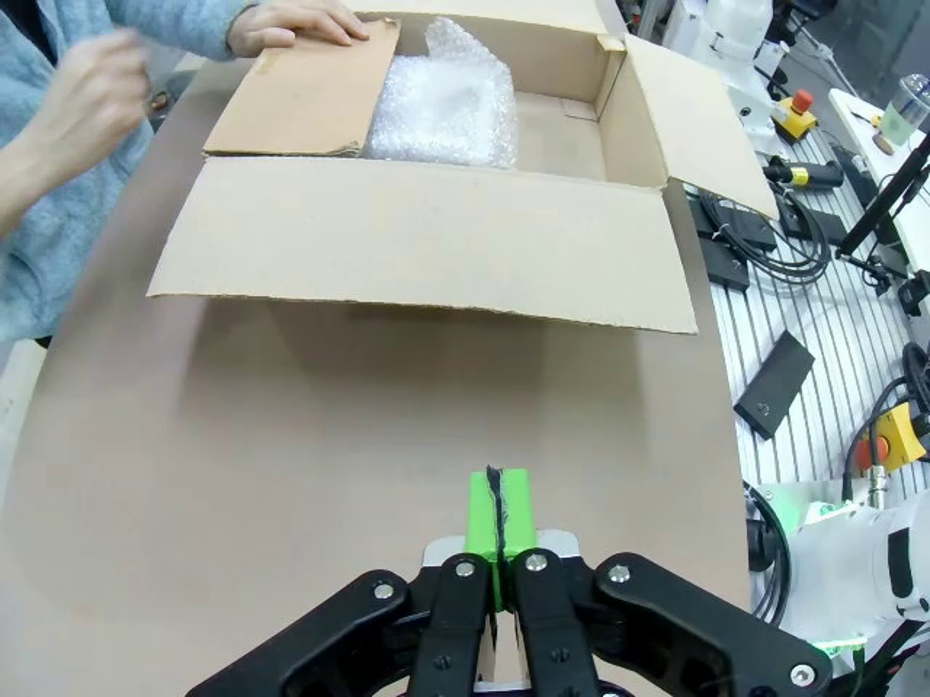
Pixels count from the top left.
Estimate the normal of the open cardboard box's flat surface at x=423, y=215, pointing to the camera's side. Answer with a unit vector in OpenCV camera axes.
x=0.08, y=-0.48, z=-0.87

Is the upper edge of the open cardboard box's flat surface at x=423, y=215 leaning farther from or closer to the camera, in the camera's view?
Farther.

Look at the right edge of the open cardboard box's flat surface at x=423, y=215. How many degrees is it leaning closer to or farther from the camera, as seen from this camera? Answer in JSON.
{"direction": "farther", "degrees": 1}

